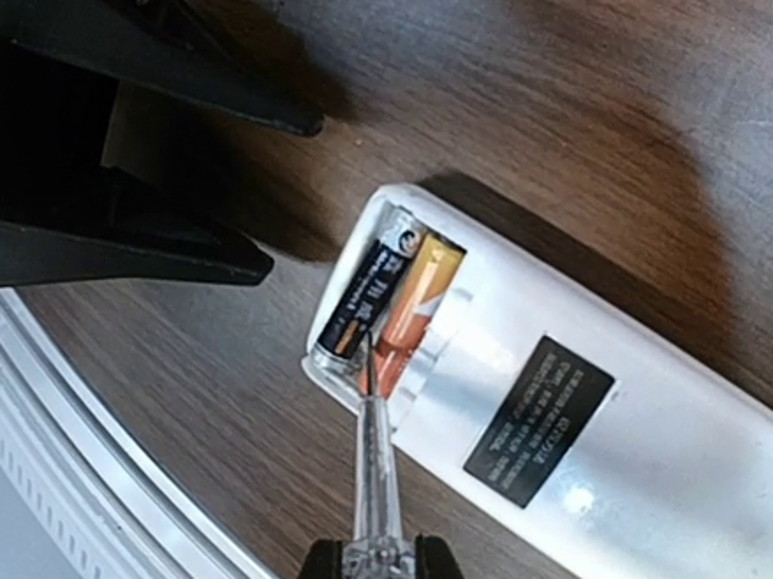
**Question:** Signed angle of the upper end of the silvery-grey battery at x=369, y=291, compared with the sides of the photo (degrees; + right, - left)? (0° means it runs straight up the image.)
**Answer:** 31

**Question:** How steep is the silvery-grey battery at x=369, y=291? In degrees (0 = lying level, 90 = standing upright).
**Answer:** 4 degrees

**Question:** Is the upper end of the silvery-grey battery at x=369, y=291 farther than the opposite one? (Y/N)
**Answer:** N

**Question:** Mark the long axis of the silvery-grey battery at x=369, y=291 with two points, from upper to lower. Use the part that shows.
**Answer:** x=414, y=216 and x=324, y=365

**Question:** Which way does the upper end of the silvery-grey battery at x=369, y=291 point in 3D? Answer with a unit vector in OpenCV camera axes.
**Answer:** [0.49, -0.80, -0.36]

